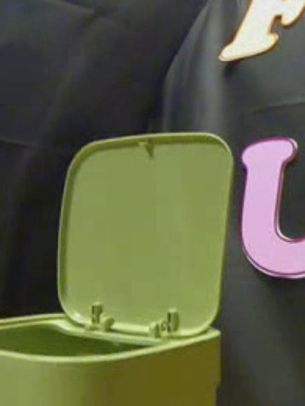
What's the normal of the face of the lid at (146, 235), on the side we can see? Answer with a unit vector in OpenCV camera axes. [-0.52, -0.20, -0.83]
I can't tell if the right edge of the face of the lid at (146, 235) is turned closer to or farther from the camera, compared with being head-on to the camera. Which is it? closer
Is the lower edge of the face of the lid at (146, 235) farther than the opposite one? no
